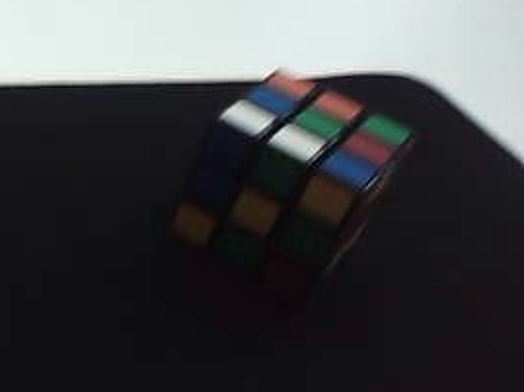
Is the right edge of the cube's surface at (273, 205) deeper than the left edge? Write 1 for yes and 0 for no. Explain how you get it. Normal (right, down, forward): x=-0.37, y=0.39, z=-0.85
Result: 0
